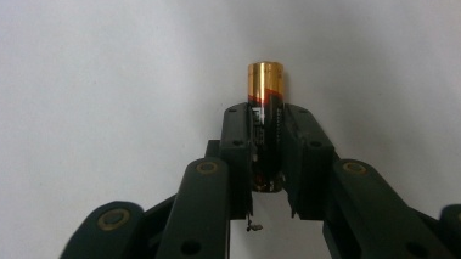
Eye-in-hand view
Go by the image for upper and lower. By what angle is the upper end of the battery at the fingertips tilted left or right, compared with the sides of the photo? Left by 1°.
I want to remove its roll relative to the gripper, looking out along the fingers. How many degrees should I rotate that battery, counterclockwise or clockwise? Turn it clockwise by 1°.
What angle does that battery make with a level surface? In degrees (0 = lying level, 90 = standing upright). 2°.
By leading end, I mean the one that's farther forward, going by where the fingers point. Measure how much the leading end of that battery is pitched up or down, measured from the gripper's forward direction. Up by 68°.
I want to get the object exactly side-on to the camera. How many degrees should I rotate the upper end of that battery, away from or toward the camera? Turn it toward the camera by 1°.
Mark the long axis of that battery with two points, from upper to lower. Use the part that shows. (265, 62) and (268, 191)
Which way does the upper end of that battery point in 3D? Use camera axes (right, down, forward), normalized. [-0.02, -1.00, 0.01]
